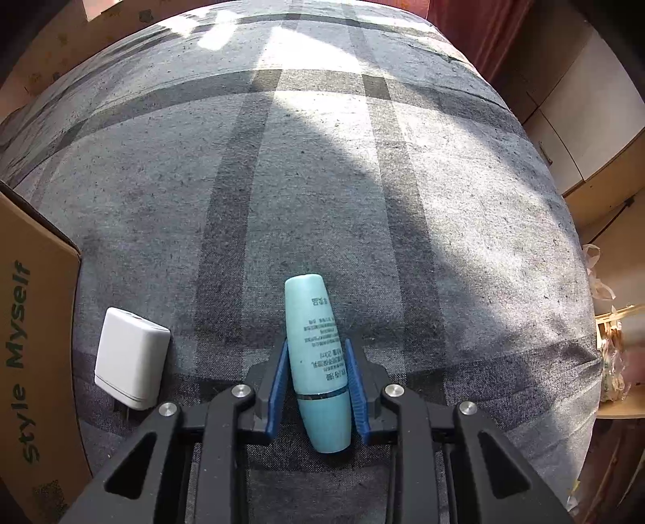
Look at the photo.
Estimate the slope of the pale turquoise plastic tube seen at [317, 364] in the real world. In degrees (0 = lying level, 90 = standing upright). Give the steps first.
Ends: upper [303, 274]; lower [333, 453]
Axis, lower to upper (right, down, forward): (-0.16, -0.95, 0.27)
Up: (0.08, -0.34, -0.94)
Result: 3 degrees.

